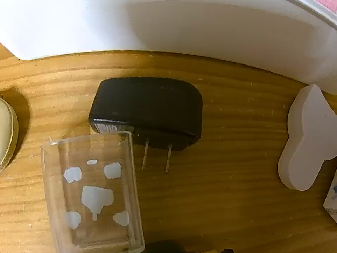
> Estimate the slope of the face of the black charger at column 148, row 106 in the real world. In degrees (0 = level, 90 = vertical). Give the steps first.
Normal (right, down, forward): [0.07, -0.27, -0.96]
Up: [0.18, -0.26, -0.95]
Result: 6°
